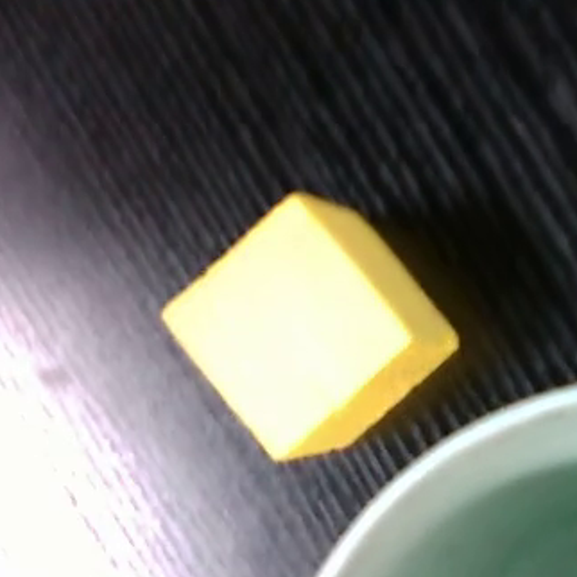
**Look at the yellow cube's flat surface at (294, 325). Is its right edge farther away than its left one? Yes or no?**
no

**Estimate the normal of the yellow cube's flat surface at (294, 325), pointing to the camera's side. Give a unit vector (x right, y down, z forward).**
(-0.34, -0.08, -0.94)

